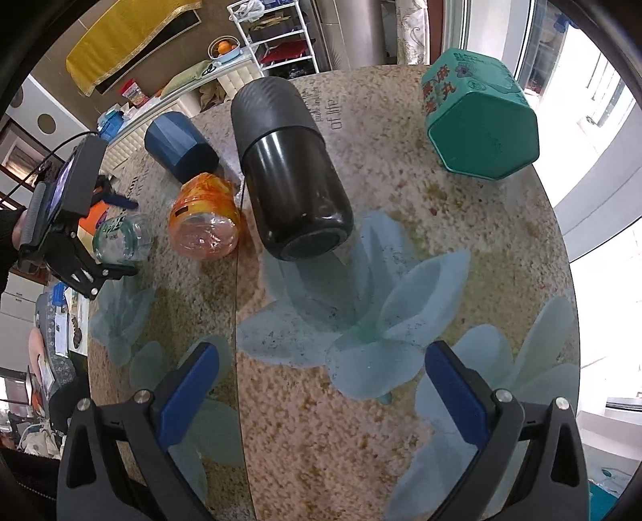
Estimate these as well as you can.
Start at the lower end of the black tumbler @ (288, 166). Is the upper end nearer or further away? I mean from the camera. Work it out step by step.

Ends: upper (262, 77); lower (315, 256)
Axis, lower to upper (right, down, forward): [-0.28, -0.94, 0.20]
Result: Further away.

